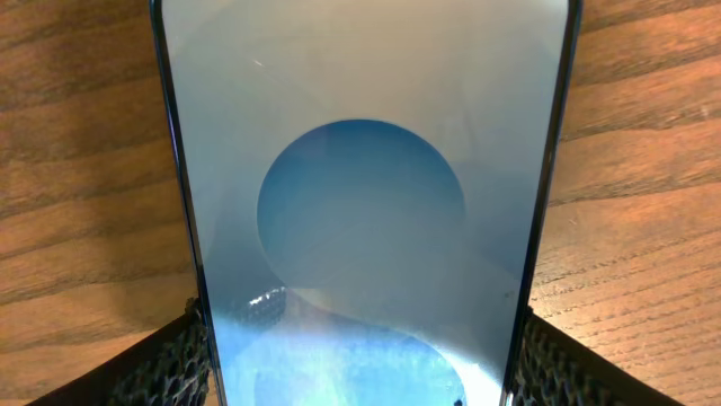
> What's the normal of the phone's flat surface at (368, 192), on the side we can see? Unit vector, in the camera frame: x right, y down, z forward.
(-0.02, 0.32, -0.95)
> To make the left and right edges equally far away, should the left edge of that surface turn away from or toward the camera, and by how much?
0°.
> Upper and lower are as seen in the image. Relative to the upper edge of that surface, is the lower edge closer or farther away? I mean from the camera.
Farther away.
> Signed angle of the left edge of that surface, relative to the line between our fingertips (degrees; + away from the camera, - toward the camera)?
0
